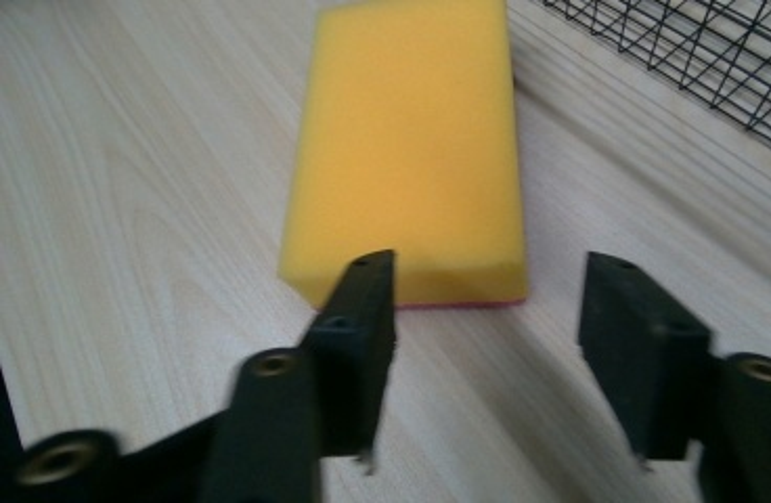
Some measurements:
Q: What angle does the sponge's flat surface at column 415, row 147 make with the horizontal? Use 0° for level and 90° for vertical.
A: 2°.
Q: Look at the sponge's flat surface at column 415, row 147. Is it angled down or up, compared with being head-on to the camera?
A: Up.
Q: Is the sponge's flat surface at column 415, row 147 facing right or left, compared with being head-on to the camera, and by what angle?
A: Left by 15°.
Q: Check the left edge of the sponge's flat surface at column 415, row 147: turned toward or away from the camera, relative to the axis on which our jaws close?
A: Away.
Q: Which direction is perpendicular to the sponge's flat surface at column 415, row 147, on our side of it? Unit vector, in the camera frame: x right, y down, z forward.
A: x=-0.28, y=-0.36, z=-0.89
